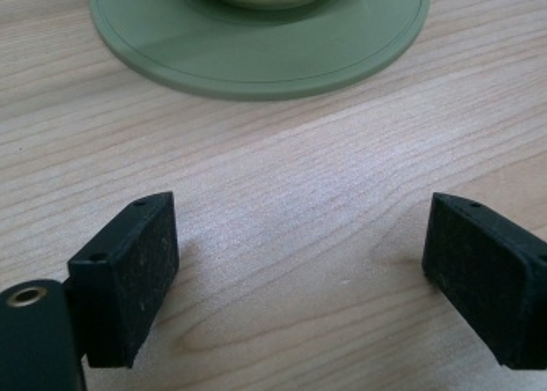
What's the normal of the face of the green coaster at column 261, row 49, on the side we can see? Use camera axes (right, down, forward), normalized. x=0.02, y=-0.47, z=-0.88
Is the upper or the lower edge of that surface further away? upper
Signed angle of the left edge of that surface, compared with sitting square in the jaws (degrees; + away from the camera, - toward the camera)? 0
